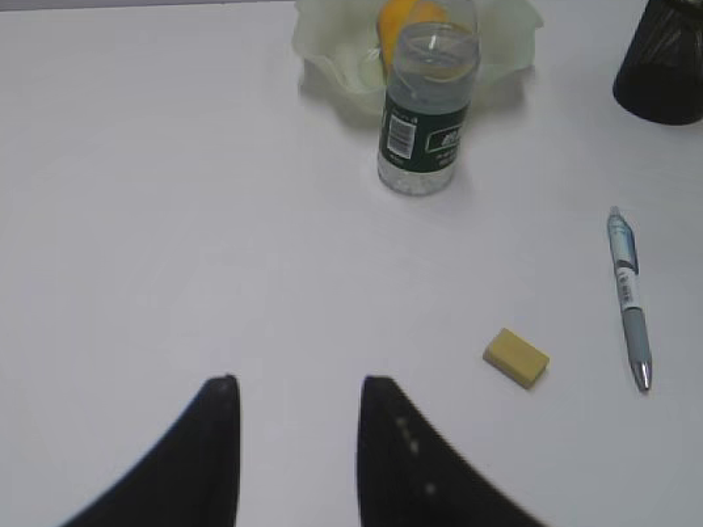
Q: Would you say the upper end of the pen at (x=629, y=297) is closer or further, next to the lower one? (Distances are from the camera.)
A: further
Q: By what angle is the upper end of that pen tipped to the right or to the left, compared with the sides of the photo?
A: to the left by 9 degrees
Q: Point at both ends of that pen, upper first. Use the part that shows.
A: (x=615, y=206) and (x=644, y=392)
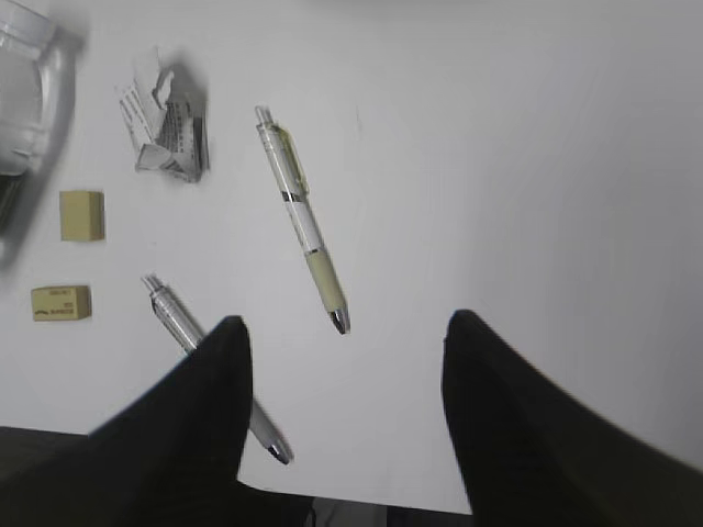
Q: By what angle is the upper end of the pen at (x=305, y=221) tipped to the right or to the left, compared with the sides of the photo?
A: to the left by 19 degrees
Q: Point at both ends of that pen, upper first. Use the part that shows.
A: (x=263, y=104) and (x=344, y=333)
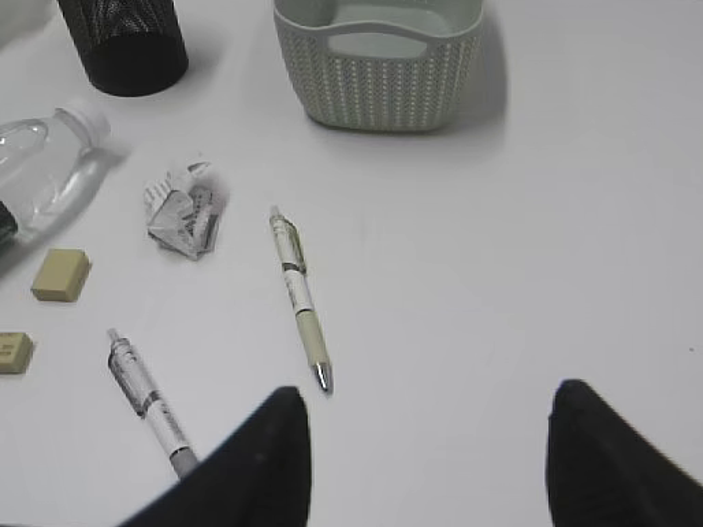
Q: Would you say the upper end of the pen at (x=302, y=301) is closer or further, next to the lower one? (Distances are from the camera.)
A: further
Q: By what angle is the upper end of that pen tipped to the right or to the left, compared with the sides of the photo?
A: to the left by 15 degrees
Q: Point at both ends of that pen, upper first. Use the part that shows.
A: (x=277, y=206) and (x=327, y=394)
